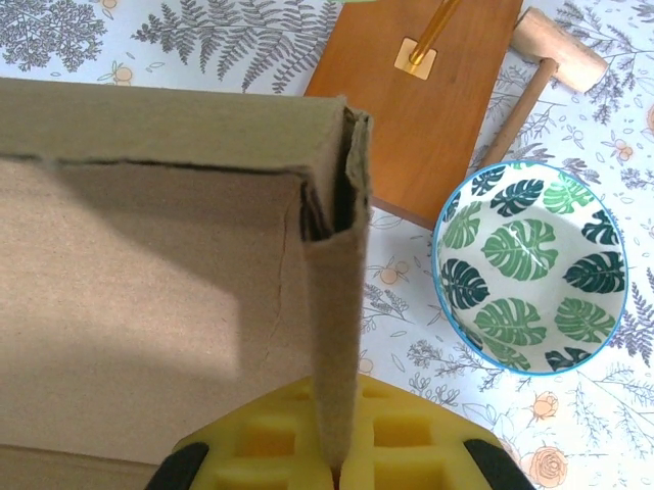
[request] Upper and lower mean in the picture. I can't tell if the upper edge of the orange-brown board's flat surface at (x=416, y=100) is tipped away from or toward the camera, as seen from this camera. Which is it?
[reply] away from the camera
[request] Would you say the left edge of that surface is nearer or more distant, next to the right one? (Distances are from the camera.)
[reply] nearer
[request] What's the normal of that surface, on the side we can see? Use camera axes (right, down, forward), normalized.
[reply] [0.13, -0.14, -0.98]
